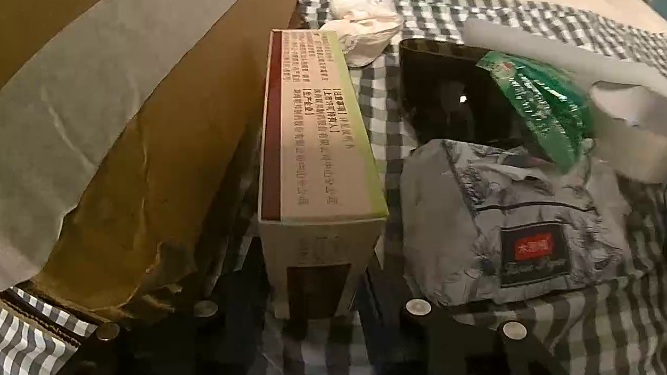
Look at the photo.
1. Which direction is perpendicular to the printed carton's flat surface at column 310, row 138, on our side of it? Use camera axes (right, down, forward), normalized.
x=0.05, y=-0.61, z=-0.79
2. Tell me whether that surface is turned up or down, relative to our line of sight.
Up
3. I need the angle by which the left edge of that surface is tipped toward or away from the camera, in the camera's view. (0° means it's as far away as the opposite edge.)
0 degrees
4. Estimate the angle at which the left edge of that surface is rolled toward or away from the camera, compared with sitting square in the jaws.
Away by 1 degree
